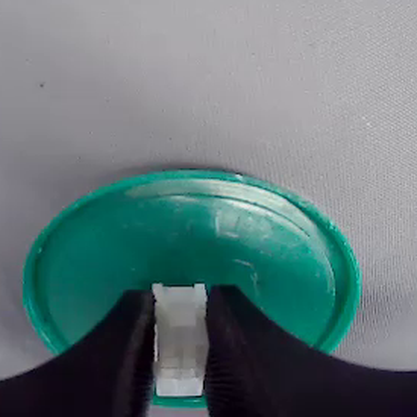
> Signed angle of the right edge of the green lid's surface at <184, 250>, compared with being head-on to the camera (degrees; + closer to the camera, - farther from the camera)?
4
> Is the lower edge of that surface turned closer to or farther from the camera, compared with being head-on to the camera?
Farther from the camera.
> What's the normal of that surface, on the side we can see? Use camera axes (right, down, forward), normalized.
x=-0.01, y=0.34, z=-0.94
